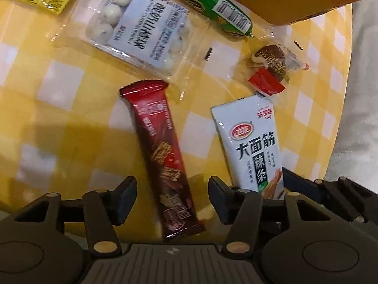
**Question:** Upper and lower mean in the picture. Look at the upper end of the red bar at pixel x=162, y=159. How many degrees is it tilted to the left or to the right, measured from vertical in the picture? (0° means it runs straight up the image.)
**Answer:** 14 degrees left

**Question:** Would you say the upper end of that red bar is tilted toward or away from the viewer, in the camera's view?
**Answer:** toward

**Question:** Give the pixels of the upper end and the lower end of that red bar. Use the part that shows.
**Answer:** x=143, y=79 and x=182, y=237

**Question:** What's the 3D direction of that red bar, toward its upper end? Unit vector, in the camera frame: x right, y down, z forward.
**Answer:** [-0.21, -0.95, -0.21]

